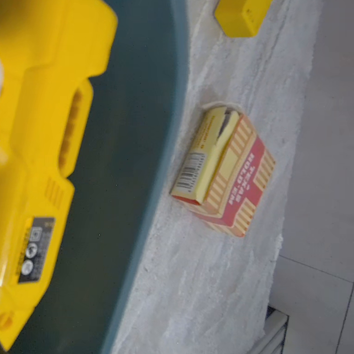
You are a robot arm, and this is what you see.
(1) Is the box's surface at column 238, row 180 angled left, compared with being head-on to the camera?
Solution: no
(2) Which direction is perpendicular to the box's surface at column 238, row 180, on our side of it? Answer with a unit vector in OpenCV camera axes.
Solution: [0.89, 0.26, -0.39]
